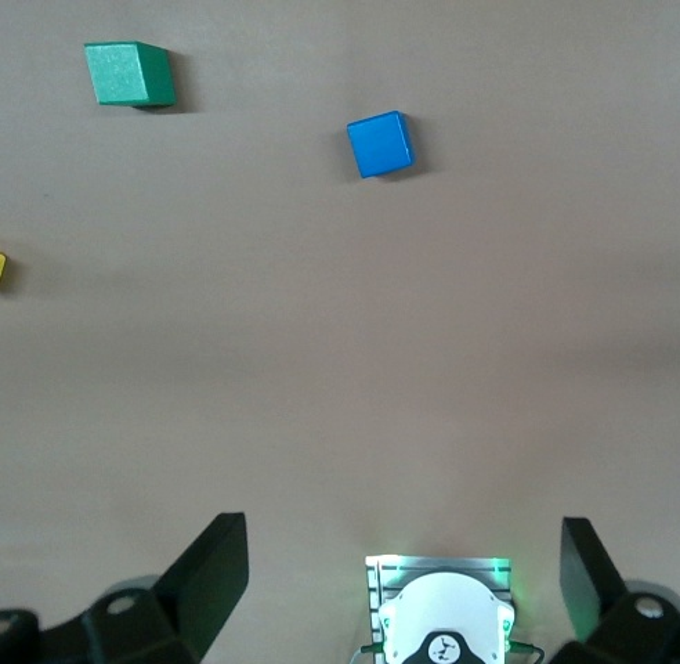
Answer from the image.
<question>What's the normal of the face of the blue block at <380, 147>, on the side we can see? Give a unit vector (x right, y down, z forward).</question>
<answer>[-0.25, 0.37, -0.89]</answer>
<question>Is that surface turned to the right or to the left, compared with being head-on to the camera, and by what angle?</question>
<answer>11 deg to the left.</answer>
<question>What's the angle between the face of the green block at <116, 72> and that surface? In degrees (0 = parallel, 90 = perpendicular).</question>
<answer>4 deg.</answer>
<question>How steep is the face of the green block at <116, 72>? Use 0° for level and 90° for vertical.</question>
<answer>1 deg.</answer>
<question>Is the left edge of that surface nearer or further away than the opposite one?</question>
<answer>Further away.</answer>
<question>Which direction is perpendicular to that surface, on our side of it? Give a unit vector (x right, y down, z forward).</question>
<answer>[-0.19, 0.37, -0.91]</answer>
